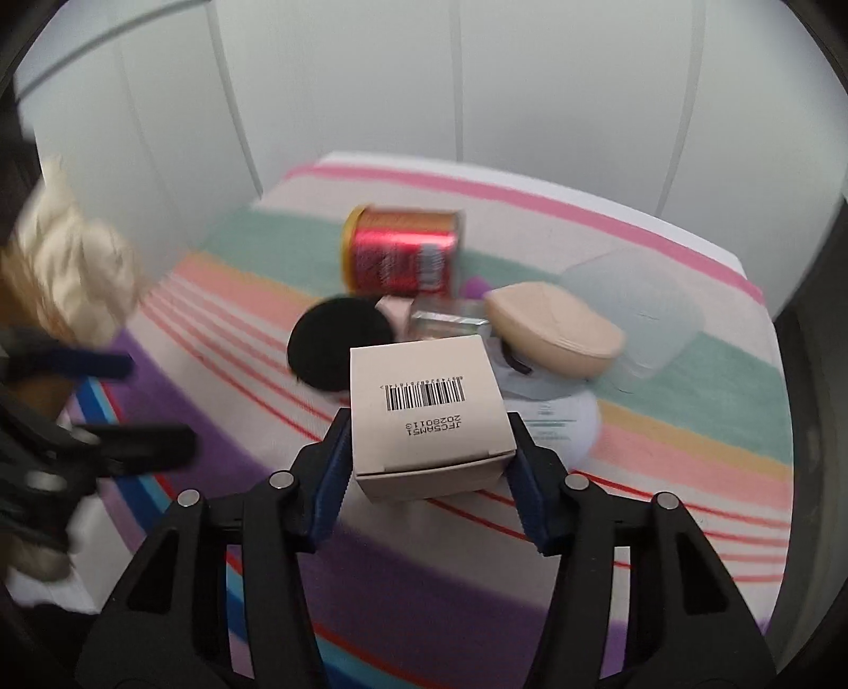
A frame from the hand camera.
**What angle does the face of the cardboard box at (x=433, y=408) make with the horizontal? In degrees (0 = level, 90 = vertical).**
8°

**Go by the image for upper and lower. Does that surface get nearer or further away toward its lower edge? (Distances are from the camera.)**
nearer

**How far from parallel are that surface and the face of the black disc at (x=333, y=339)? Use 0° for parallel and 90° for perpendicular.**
20°

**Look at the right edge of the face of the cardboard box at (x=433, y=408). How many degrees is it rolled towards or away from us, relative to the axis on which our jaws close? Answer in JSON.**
{"direction": "away", "degrees": 1}

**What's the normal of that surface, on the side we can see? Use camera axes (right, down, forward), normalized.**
(0.01, -0.68, -0.74)

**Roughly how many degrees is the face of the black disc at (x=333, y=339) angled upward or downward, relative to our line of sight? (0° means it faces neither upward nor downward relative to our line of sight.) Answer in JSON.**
{"direction": "up", "degrees": 24}

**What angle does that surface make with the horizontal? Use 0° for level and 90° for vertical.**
14°

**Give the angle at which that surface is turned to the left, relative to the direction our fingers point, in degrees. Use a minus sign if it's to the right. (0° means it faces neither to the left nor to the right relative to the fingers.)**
1

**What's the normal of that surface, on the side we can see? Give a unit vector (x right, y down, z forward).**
(-0.02, -0.38, -0.92)

